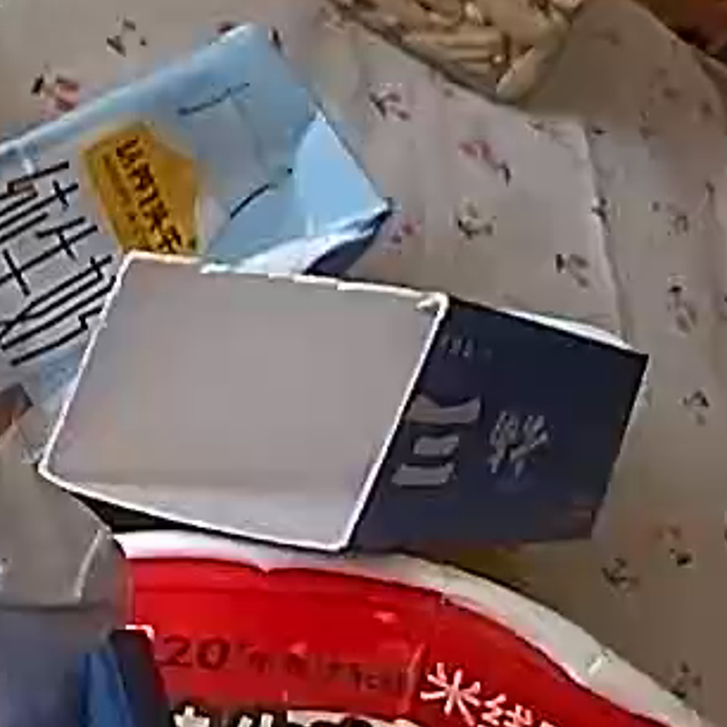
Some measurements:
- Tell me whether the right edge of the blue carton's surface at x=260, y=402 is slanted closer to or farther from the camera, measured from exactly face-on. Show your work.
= Normal (right, down, forward): [-0.41, -0.12, -0.90]
Result: closer
